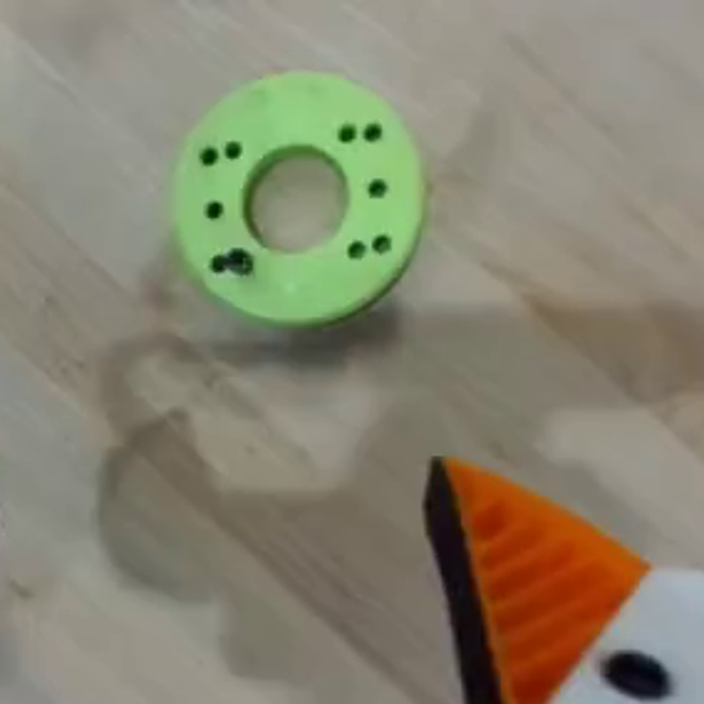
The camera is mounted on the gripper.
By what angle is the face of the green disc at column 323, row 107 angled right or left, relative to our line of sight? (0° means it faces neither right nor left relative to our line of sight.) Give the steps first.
Normal (right, down, forward): (0.03, -0.01, -1.00)
Result: 0°
